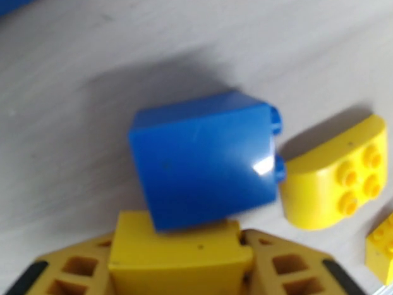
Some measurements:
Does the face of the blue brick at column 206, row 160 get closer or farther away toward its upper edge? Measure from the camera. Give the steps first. Normal (right, down, forward): (0.14, 0.29, -0.95)
Result: closer
